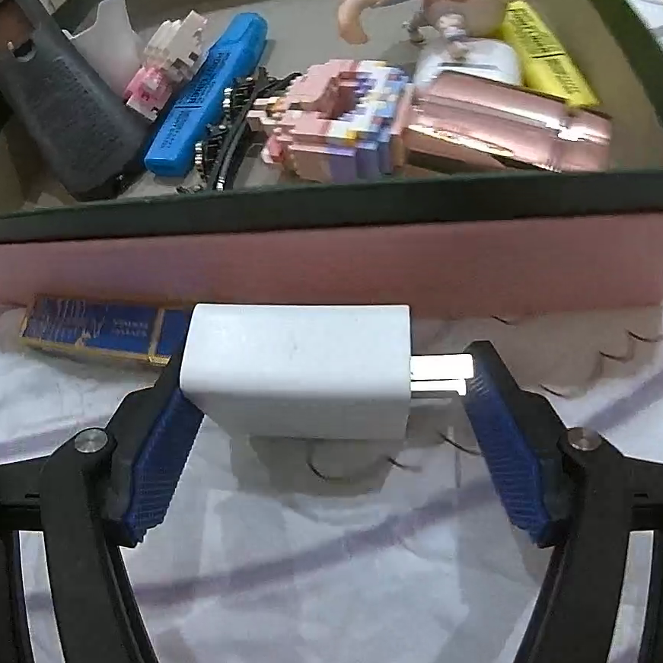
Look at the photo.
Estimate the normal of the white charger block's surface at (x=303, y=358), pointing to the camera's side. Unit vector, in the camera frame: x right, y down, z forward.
(-0.14, -0.36, -0.92)
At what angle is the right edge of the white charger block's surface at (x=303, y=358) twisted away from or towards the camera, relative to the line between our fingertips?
towards the camera by 8°
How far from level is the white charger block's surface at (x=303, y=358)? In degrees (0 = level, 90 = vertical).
4°
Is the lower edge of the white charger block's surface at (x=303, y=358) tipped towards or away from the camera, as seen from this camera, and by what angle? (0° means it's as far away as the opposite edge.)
towards the camera by 18°
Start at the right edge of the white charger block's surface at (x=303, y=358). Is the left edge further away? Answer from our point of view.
yes
